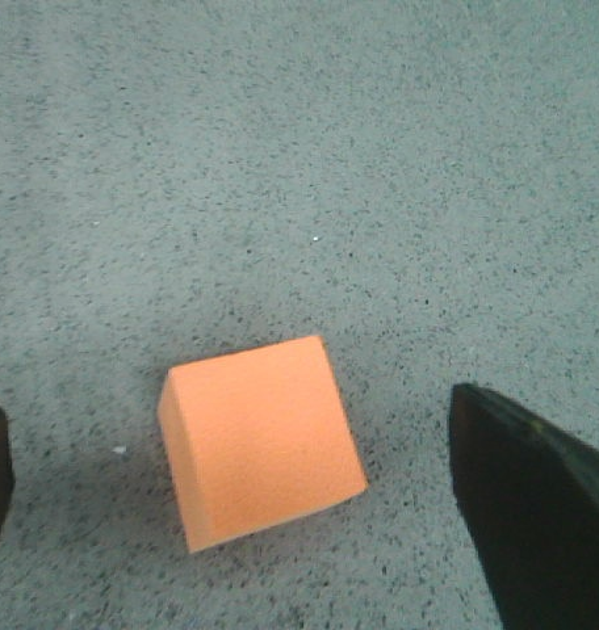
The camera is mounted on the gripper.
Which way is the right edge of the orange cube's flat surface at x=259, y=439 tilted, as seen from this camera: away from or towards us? away from us
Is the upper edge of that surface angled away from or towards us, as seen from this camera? away from us
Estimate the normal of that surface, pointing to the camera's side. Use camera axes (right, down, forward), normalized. [0.27, -0.39, -0.88]
